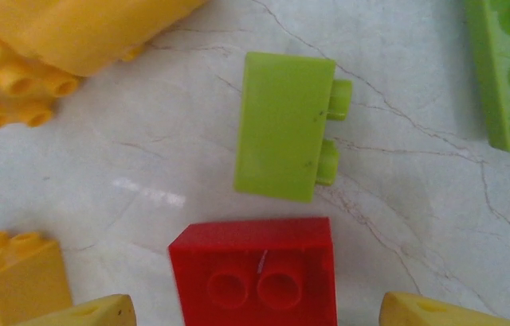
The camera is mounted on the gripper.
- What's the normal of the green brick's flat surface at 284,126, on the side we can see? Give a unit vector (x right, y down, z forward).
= [-0.17, 0.18, -0.97]
